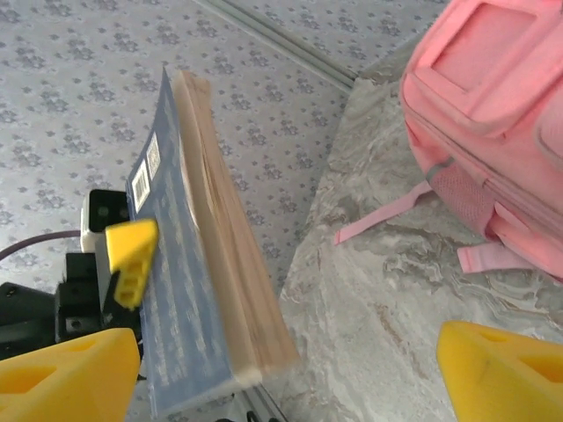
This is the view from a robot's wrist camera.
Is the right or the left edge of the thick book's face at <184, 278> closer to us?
Right

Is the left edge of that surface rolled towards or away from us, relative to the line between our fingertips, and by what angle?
52 degrees away

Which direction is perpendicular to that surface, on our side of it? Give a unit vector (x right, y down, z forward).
x=-0.79, y=-0.05, z=-0.61

